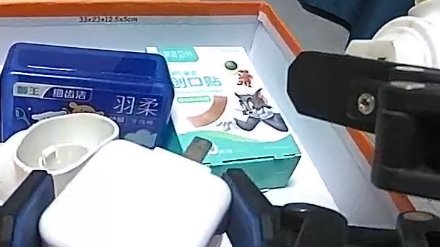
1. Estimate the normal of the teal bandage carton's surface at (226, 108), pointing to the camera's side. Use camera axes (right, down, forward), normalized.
(0.25, -0.71, -0.66)
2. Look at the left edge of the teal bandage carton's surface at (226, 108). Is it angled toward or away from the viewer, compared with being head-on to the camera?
Toward the viewer
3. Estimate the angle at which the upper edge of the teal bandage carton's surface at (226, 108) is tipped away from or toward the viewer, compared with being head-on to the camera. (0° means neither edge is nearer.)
49° away from the viewer
